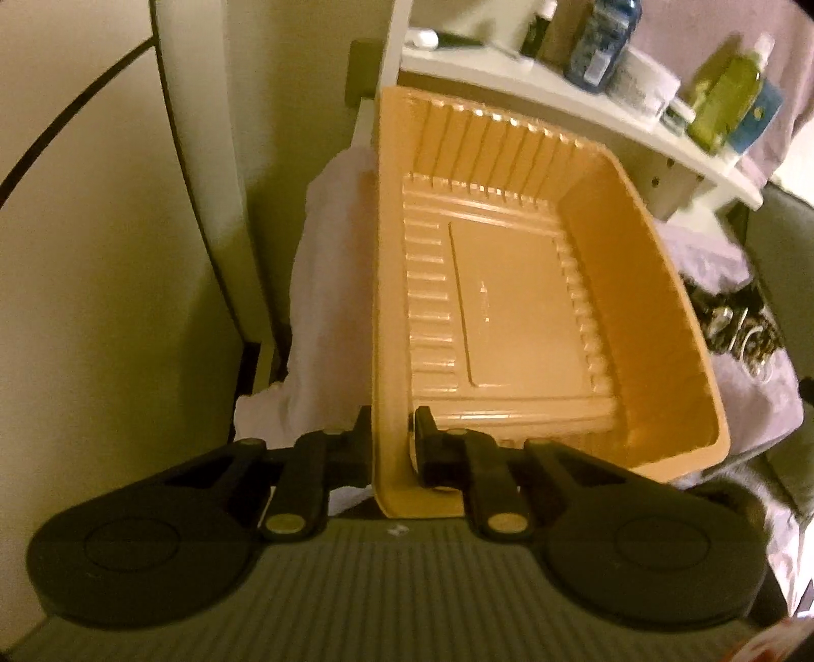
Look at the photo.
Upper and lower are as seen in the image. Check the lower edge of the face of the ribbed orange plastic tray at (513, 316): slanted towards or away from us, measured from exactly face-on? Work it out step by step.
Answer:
Normal (right, down, forward): (0.20, -0.43, -0.88)
Result: Towards
